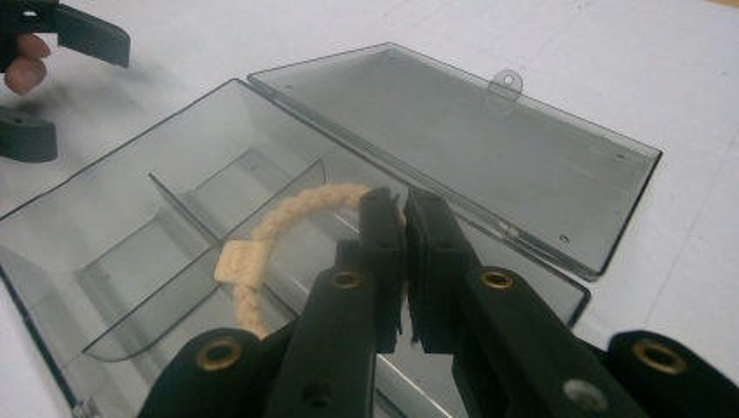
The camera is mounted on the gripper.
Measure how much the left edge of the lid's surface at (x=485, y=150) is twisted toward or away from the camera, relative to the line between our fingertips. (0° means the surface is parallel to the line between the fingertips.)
4 degrees away.
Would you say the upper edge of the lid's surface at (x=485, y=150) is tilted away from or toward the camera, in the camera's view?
Away.
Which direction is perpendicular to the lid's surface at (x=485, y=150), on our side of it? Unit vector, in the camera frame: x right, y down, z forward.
(-0.06, -0.59, -0.80)
